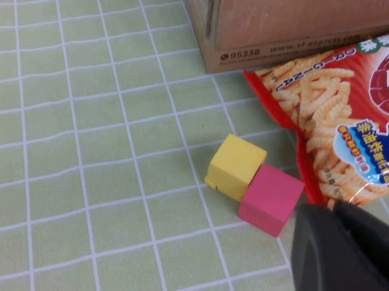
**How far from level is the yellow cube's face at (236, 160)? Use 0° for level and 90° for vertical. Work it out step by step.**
Normal (right, down, forward): x=0.03, y=-0.53, z=-0.85
Up: x=0.04, y=-0.55, z=-0.84
Result: 2 degrees.

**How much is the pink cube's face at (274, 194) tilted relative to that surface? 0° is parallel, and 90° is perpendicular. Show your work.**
Normal (right, down, forward): x=0.01, y=-0.52, z=-0.85
Other normal: x=0.03, y=-0.53, z=-0.85
Result: 1 degree.

